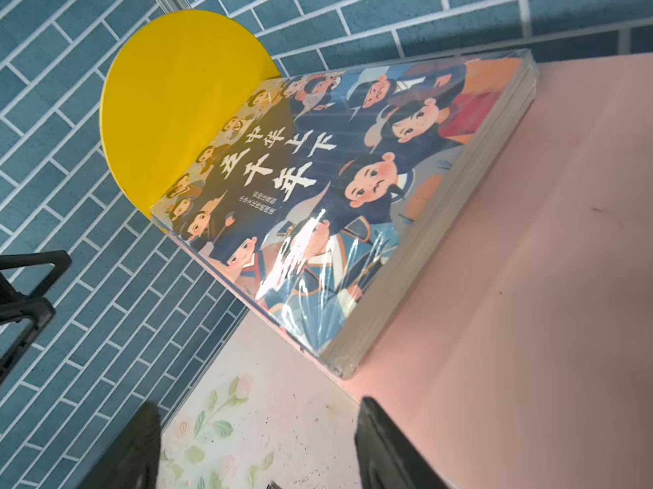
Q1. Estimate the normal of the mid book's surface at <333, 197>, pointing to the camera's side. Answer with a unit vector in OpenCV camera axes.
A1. (-0.43, -0.57, -0.70)

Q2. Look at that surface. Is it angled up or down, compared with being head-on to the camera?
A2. up

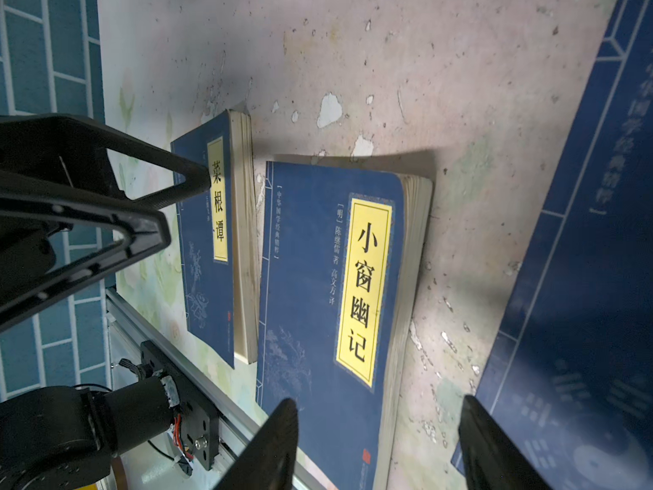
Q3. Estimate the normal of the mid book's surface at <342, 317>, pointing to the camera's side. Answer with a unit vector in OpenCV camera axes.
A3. (-0.77, 0.06, -0.64)

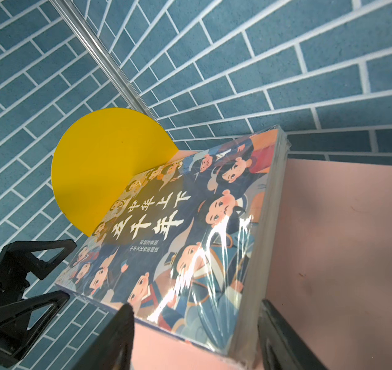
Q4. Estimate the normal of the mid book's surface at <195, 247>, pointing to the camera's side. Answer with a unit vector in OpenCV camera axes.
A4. (-0.57, -0.68, -0.45)

